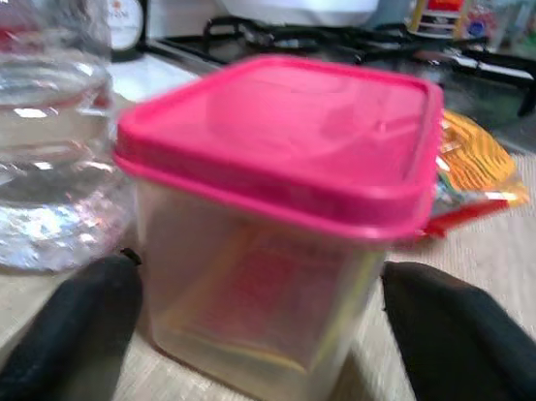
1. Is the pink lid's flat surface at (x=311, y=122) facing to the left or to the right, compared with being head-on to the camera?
Right.
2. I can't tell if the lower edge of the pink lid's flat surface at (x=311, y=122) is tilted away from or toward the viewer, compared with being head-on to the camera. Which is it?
Toward.
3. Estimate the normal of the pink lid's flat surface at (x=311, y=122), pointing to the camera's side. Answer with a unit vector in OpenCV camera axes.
(0.11, -0.87, -0.48)
